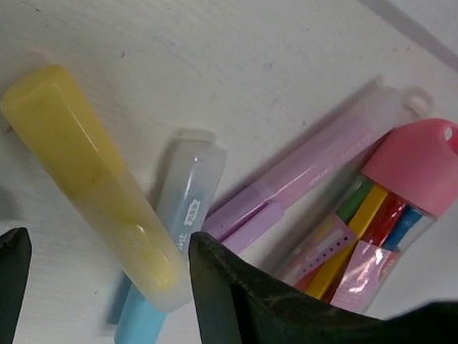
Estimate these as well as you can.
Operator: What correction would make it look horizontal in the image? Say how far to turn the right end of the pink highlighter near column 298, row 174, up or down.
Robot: Turn it down by 38 degrees.
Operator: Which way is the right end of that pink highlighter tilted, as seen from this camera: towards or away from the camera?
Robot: Away.
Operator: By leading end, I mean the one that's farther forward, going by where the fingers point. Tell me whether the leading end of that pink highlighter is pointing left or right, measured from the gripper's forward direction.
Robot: Right.
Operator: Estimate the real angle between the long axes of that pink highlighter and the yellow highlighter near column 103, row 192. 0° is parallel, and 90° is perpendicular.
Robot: 83 degrees.
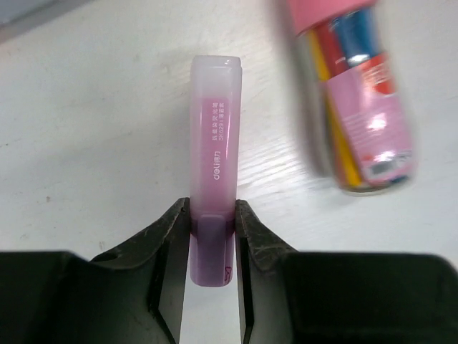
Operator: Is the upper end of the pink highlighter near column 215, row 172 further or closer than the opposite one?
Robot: Closer.
